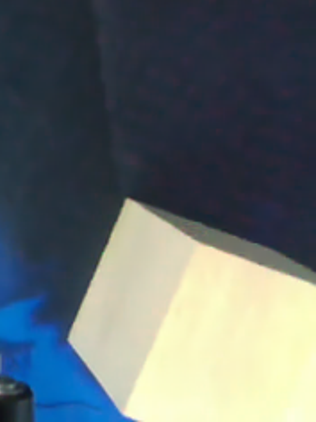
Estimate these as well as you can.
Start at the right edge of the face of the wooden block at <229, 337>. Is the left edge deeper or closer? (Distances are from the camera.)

Closer

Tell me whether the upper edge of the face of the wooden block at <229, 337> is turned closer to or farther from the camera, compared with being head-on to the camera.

Closer to the camera

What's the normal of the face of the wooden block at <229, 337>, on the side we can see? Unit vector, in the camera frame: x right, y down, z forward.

x=0.37, y=0.23, z=-0.90

